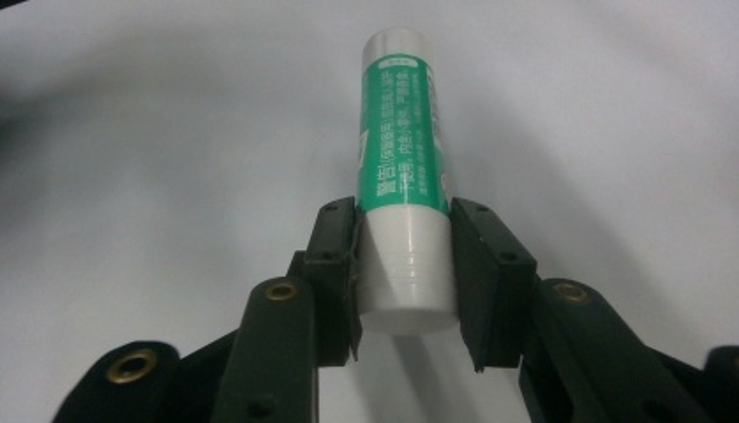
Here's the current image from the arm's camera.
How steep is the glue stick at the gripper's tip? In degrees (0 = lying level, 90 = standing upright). 0°
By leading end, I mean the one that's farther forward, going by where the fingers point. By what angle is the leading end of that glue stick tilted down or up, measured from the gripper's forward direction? 43° up
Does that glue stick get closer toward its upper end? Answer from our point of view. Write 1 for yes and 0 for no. 0
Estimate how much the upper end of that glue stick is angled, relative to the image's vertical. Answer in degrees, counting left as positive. 2
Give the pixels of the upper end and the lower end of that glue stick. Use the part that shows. <396, 28> and <409, 334>
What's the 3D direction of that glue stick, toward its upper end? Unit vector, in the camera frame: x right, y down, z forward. (0.01, -0.87, 0.49)
